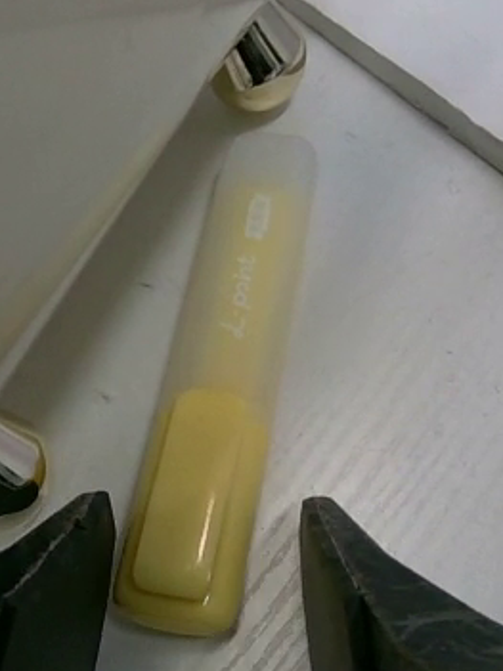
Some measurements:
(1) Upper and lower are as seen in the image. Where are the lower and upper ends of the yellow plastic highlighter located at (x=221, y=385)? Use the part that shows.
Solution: (x=164, y=630) and (x=280, y=134)
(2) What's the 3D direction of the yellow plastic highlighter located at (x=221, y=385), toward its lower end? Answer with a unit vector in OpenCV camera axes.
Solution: (-0.18, 0.83, -0.52)
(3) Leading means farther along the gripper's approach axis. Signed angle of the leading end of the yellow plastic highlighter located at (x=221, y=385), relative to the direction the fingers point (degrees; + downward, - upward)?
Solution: -14
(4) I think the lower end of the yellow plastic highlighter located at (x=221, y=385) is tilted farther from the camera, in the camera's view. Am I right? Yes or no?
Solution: no
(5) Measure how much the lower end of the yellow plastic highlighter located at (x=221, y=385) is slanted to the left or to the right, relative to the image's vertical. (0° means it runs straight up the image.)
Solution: 13° left
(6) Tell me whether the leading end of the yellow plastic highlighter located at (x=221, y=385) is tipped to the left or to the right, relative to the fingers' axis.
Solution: right
